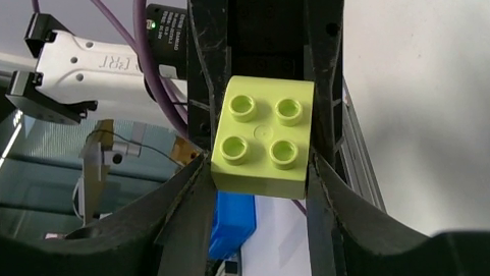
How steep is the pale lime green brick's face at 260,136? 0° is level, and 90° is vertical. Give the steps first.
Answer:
Normal (right, down, forward): (-0.07, -0.44, -0.90)
Up: (-0.95, -0.19, -0.24)
Result: 68°
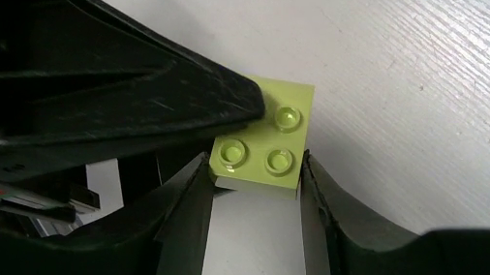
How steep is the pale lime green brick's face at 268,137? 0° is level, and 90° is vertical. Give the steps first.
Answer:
Normal (right, down, forward): (-0.03, -0.36, -0.93)
Up: (-0.50, 0.03, -0.87)
Result: 36°
